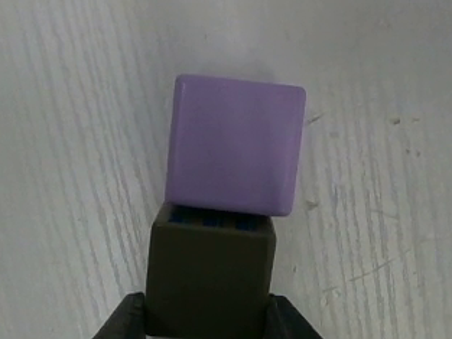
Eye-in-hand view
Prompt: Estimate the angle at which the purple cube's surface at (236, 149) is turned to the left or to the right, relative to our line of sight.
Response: Right by 4 deg

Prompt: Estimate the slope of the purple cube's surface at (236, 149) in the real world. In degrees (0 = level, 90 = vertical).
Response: 4 deg

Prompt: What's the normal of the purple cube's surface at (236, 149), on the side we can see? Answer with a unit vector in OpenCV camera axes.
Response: [0.05, 0.03, -1.00]

